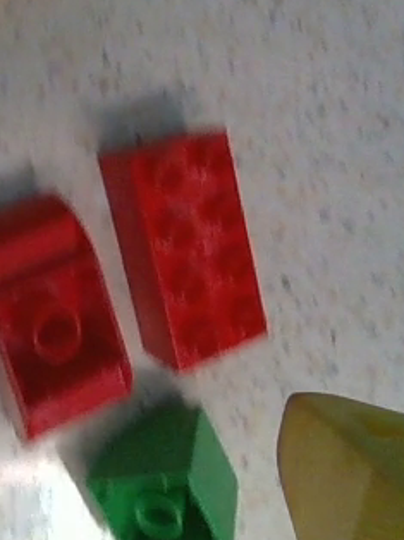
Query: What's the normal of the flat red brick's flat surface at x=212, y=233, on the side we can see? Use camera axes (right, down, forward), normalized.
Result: (0.54, 0.17, -0.83)
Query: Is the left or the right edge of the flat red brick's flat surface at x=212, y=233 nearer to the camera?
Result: Left.
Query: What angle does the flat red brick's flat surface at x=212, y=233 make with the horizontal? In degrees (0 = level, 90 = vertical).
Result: 2°.
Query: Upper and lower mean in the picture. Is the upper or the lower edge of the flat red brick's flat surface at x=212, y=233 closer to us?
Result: Upper.
